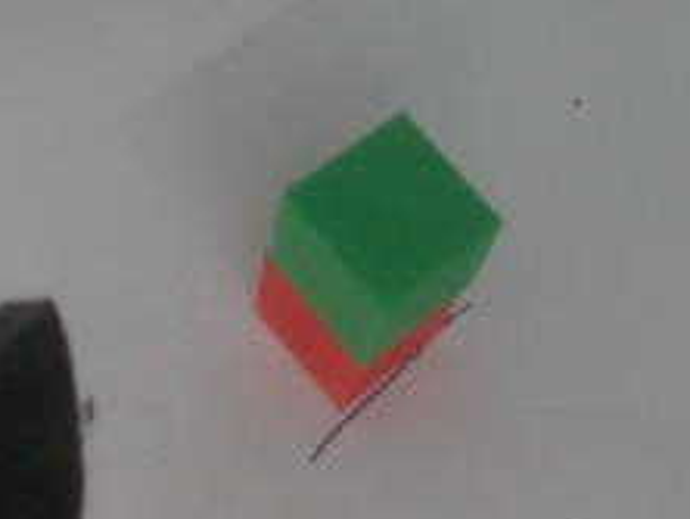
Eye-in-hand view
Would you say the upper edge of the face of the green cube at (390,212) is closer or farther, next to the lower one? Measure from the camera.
Farther.
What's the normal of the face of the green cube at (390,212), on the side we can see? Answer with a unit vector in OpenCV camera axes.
[0.09, -0.35, -0.93]
